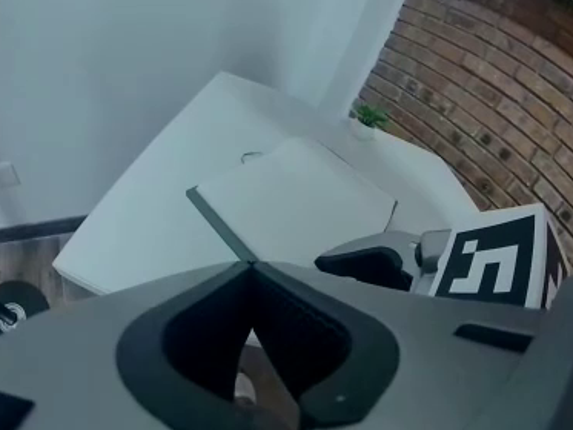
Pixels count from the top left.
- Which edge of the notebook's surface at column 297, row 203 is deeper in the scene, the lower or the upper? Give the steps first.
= Normal (right, down, forward): x=0.38, y=-0.61, z=-0.70
Result: The upper edge.
